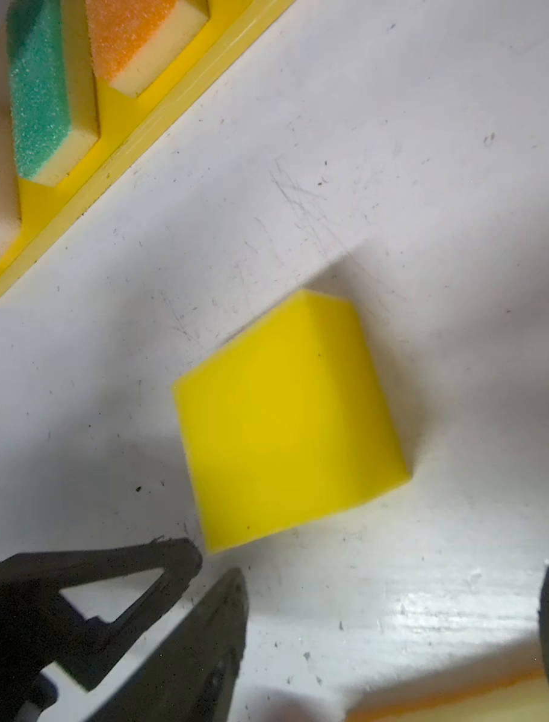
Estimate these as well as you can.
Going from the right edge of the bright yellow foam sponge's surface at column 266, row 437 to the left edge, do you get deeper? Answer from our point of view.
yes
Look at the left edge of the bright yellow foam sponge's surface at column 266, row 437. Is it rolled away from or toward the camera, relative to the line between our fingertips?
away from the camera
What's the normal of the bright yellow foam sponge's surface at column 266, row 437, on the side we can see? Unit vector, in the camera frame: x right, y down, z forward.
[-0.75, -0.01, -0.67]
